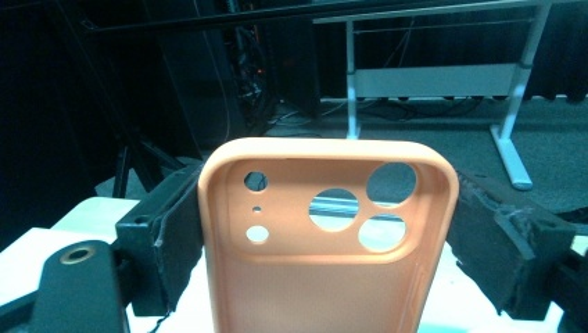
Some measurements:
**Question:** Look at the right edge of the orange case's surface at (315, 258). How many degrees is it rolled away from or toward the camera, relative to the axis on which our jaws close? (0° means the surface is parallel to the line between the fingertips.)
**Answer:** 0 degrees

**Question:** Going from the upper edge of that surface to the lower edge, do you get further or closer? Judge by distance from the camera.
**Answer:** further

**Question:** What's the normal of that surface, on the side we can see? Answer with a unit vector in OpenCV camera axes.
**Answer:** x=0.00, y=0.31, z=-0.95

